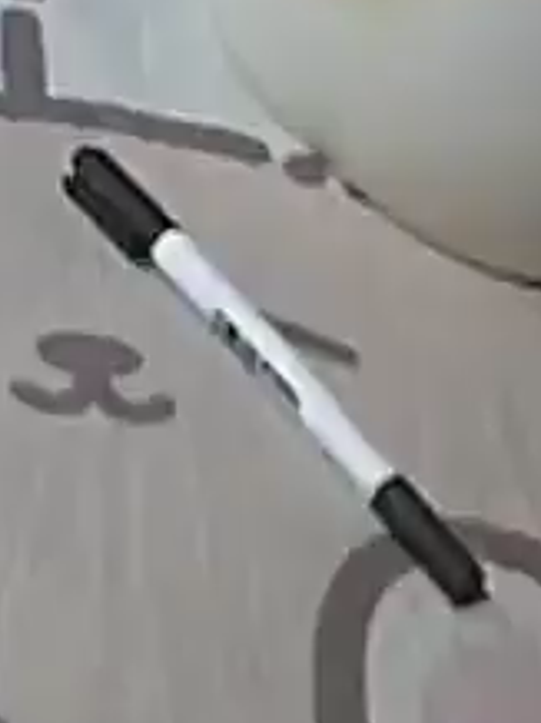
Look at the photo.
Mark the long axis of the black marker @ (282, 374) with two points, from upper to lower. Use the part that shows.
(74, 154) and (482, 598)
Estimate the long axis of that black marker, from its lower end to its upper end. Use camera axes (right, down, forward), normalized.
(-0.60, -0.61, 0.51)
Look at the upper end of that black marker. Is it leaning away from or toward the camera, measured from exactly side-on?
away
